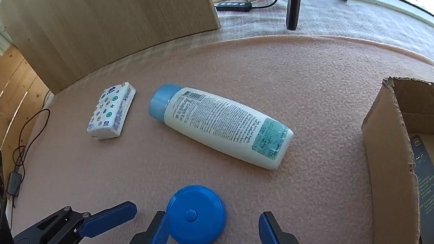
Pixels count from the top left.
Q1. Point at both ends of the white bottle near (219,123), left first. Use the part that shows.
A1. (152,95) and (284,154)

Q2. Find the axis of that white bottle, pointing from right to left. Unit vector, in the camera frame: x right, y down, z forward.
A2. (-0.81, -0.36, 0.46)

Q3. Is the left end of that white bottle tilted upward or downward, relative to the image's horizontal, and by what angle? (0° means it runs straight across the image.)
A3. 24 degrees up

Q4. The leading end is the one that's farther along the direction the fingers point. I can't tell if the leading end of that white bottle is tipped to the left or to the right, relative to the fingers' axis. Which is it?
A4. left

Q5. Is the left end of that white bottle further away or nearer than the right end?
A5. further away

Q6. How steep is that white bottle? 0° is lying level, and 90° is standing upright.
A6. 4 degrees

